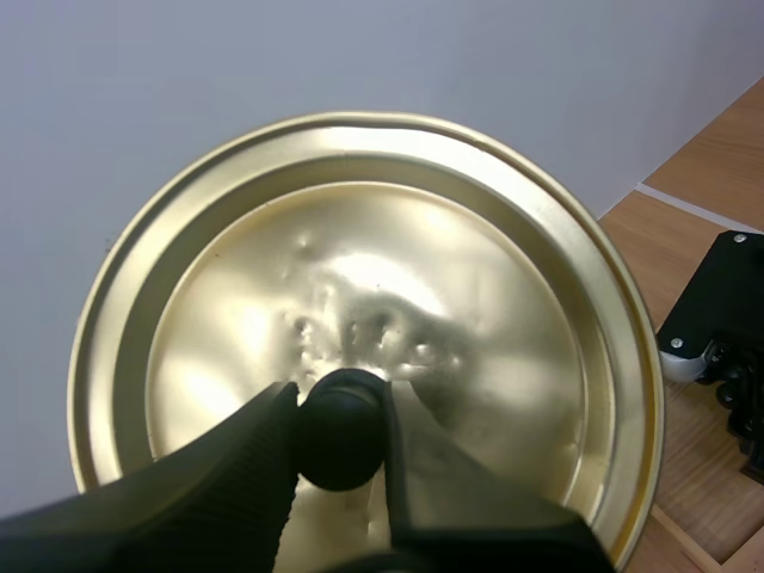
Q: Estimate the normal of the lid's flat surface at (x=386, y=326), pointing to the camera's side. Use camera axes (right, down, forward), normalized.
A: (-0.12, -0.01, -0.99)
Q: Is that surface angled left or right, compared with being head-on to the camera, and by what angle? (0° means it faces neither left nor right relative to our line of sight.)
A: Left by 6 degrees
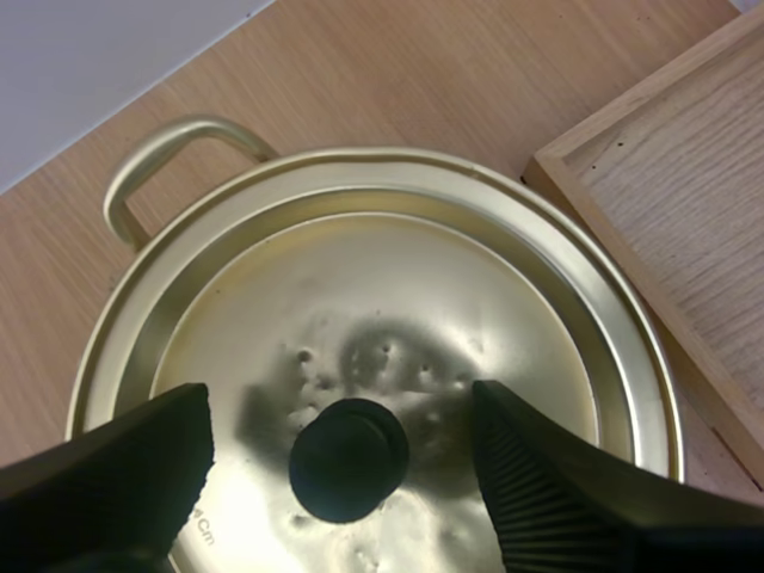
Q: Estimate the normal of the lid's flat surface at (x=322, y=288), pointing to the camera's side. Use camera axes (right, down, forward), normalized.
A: (-0.12, -0.22, -0.97)
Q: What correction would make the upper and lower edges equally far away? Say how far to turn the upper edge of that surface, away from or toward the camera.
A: Turn it toward the camera by 13 degrees
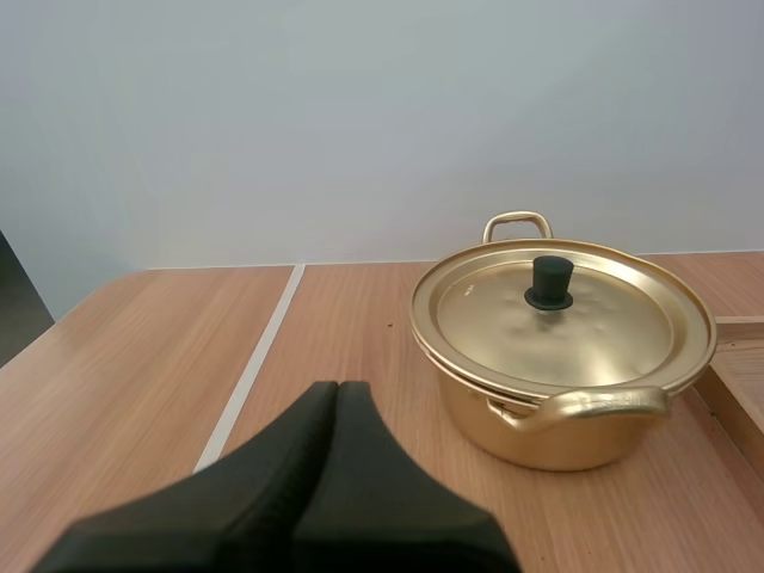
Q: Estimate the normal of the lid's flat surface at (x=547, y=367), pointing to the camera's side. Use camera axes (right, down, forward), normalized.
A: (-0.09, -0.86, -0.51)
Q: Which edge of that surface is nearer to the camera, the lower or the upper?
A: Lower
